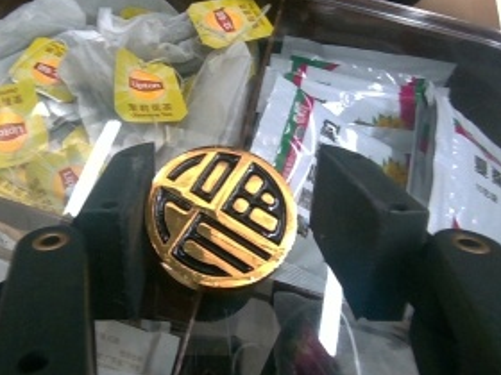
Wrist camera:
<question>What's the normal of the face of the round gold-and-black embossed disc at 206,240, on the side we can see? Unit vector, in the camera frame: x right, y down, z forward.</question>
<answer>(0.08, -0.43, -0.90)</answer>
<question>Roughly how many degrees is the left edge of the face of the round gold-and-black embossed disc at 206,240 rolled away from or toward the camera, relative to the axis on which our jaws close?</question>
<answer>2° away</answer>
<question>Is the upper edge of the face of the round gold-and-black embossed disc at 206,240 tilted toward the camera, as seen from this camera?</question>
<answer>nope</answer>
